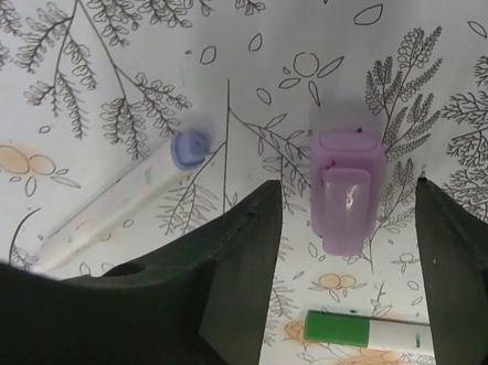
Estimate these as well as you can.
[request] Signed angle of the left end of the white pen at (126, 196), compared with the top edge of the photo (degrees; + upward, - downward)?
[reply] -38
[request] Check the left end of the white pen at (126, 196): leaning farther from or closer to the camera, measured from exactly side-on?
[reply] Farther.
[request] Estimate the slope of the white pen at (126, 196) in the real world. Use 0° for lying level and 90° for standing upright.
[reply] 1°.
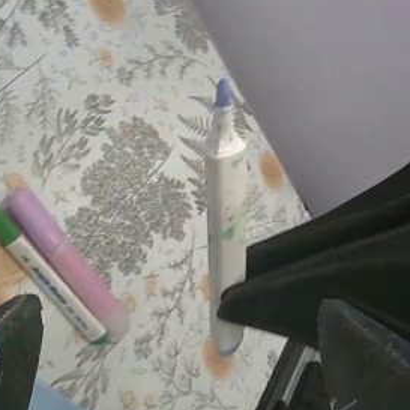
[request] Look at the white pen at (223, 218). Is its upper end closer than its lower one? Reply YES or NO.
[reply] YES
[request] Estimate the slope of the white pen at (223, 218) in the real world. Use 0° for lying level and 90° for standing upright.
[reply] 34°.
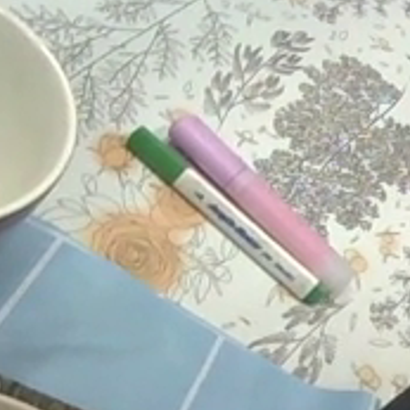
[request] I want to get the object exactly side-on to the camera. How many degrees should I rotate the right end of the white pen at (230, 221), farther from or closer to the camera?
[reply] Turn it 1° farther from the camera.
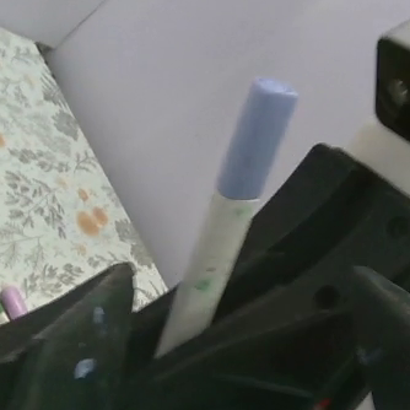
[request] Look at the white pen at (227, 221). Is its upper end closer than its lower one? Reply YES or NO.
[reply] YES
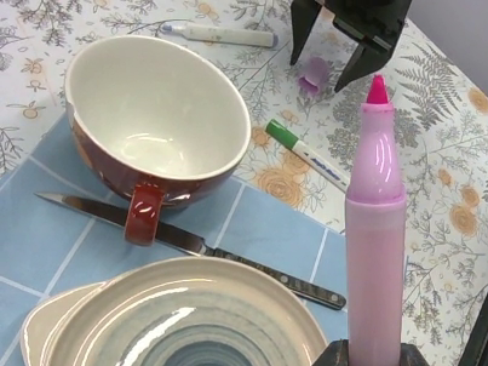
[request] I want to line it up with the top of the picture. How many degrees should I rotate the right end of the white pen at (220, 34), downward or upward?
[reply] Turn it 6° up.
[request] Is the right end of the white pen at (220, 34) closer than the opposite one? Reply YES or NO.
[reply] NO
